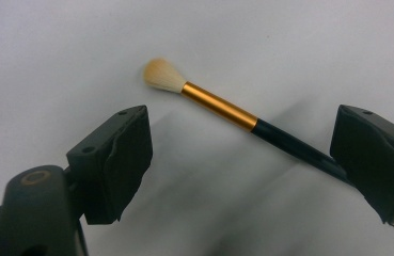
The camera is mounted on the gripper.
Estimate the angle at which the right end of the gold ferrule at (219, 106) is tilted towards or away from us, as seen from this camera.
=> 3° away
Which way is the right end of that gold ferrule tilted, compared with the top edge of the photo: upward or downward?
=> Down
